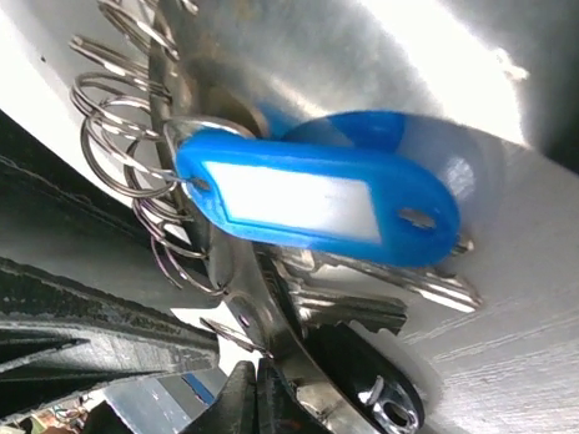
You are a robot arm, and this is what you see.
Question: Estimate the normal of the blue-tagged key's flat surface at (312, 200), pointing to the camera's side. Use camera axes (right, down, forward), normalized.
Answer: (-0.40, 0.60, -0.69)

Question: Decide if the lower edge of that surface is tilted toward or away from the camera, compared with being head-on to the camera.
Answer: Away

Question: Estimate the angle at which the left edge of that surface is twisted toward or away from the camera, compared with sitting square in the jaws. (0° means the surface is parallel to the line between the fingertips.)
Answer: Away by 26 degrees

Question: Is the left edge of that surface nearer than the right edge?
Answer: No

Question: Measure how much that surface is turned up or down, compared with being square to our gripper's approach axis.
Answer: Down by 1 degree

